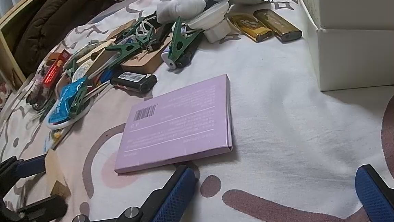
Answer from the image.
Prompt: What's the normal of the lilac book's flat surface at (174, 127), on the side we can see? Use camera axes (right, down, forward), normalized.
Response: x=-0.45, y=-0.62, z=-0.64

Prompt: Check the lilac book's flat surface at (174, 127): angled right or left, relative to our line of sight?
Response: left

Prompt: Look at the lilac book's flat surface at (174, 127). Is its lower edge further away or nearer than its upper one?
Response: nearer

